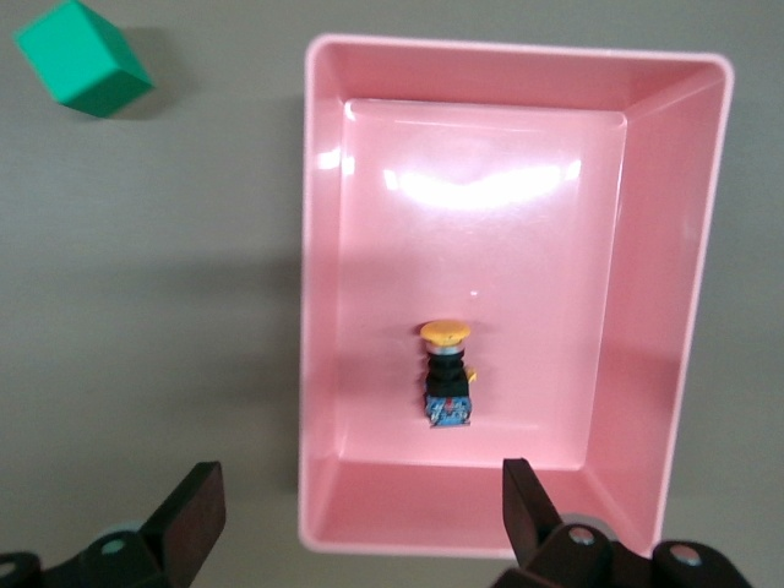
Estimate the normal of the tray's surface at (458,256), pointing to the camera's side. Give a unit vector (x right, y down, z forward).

x=-0.02, y=0.18, z=-0.98

